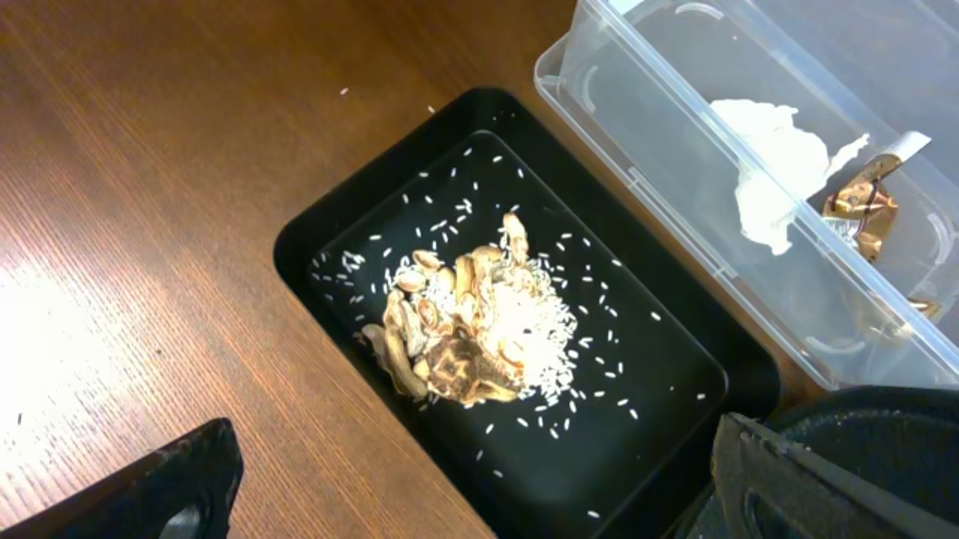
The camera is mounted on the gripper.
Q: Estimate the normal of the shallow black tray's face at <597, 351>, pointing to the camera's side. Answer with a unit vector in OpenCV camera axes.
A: (0.06, -0.25, -0.97)
